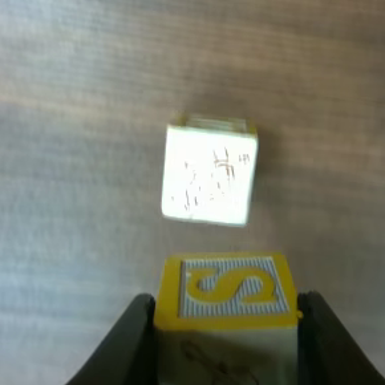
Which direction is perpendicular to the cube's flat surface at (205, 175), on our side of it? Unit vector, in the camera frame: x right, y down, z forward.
[-0.11, 0.32, -0.94]
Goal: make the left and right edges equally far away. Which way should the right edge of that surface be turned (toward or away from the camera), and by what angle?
turn it 5 degrees away from the camera
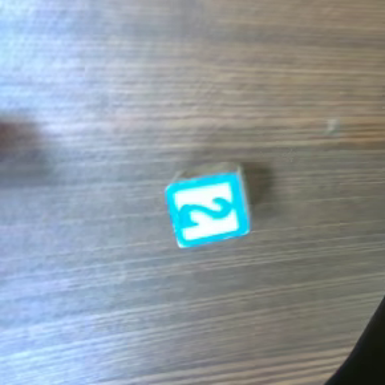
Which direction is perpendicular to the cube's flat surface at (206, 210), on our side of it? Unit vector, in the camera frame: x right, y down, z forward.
[-0.12, 0.30, -0.95]
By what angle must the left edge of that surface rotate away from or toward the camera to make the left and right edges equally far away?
turn it 5 degrees toward the camera
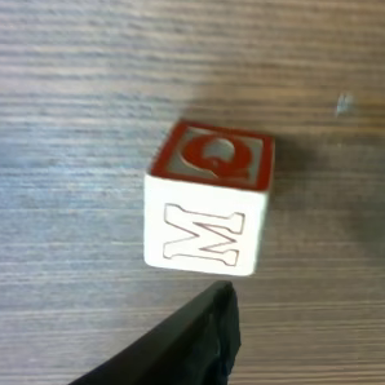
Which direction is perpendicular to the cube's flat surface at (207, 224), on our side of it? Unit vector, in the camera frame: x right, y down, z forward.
[-0.24, 0.55, -0.80]
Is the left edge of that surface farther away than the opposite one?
yes
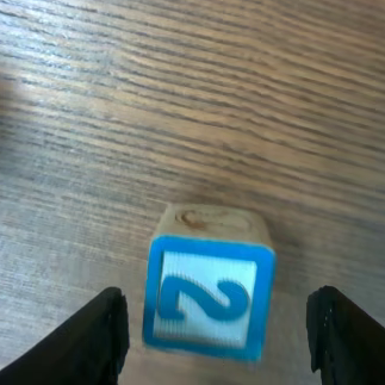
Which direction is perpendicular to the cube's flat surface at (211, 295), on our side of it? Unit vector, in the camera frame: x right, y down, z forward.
[-0.08, 0.19, -0.98]
